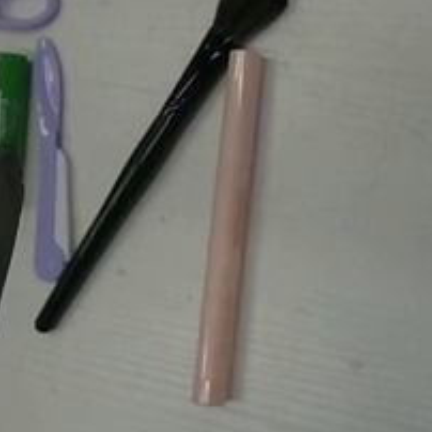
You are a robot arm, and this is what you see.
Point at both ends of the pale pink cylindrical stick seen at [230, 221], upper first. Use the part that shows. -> [248, 51] and [212, 405]
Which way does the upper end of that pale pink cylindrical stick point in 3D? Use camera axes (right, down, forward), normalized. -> x=0.10, y=-0.99, z=-0.03
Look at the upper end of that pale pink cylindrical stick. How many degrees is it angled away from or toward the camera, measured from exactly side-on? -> 2 degrees toward
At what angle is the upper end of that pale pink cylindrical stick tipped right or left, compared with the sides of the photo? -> 6 degrees right
